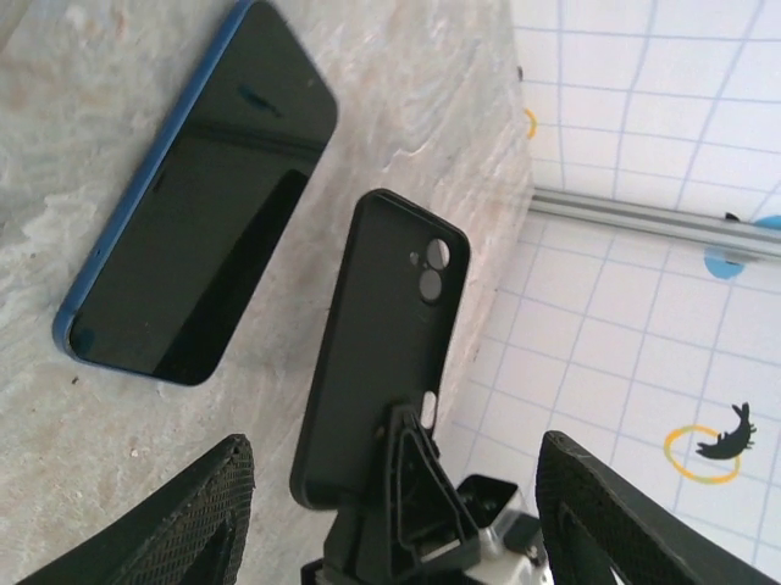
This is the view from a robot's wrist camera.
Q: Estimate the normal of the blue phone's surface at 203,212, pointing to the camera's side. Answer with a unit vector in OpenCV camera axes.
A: [0.85, 0.28, -0.44]
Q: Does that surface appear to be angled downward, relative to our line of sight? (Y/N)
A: Y
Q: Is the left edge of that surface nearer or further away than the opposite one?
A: Nearer
